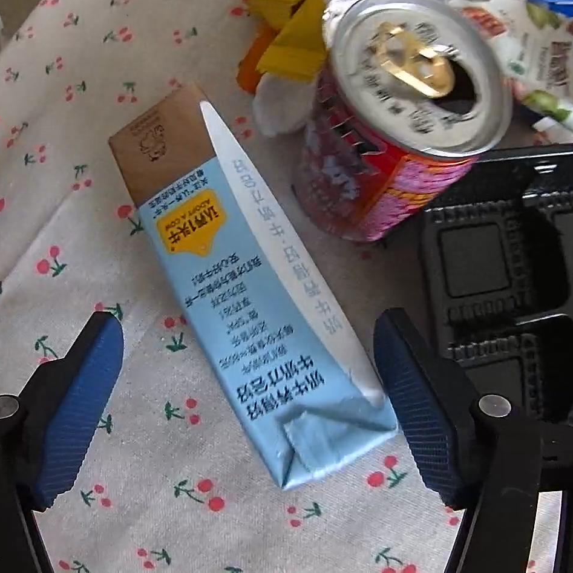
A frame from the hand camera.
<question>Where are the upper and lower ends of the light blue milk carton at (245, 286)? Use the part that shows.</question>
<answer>(152, 101) and (343, 466)</answer>
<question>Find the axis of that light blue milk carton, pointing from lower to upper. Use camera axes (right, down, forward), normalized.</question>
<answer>(-0.48, -0.87, 0.10)</answer>
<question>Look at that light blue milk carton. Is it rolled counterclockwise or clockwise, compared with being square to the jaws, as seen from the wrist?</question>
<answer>CCW</answer>
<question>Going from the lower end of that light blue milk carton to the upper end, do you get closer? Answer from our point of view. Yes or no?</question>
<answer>No</answer>
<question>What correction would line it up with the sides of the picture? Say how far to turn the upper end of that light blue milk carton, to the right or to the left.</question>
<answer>Turn it 28 degrees right</answer>
